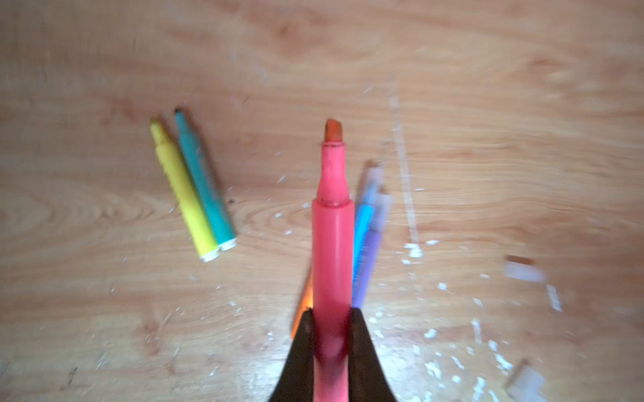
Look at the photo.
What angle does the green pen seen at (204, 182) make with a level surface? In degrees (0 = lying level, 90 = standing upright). 1°
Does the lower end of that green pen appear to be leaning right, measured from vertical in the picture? yes
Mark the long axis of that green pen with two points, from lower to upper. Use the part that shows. (229, 248) and (177, 108)
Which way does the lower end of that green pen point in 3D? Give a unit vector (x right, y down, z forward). x=0.39, y=0.92, z=-0.03
